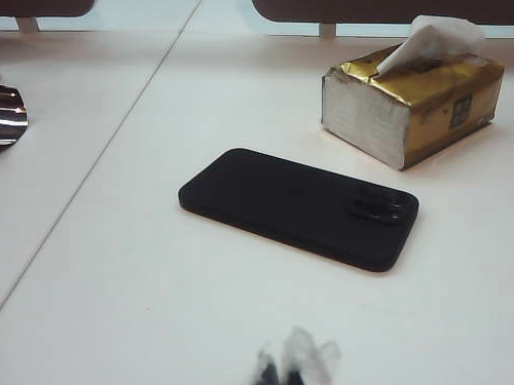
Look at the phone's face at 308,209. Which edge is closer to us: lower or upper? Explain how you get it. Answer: Normal (right, down, forward): (-0.08, -0.79, -0.60)
Result: lower
